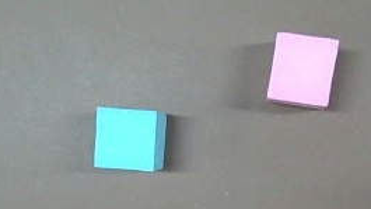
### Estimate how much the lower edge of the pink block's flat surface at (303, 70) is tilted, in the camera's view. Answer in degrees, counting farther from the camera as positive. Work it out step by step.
Normal (right, down, forward): x=-0.13, y=-0.05, z=-0.99
Result: -6

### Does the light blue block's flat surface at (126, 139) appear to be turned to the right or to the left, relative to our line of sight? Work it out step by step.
Normal (right, down, forward): x=-0.13, y=-0.06, z=-0.99
Result: Left.

